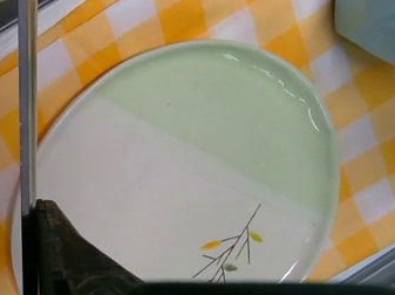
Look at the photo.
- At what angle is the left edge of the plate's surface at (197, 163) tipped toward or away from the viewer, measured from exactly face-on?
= Toward the viewer by 35 degrees.
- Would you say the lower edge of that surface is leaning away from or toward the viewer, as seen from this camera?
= Away from the viewer.
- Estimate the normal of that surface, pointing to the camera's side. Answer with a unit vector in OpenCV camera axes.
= (0.54, 0.29, -0.79)
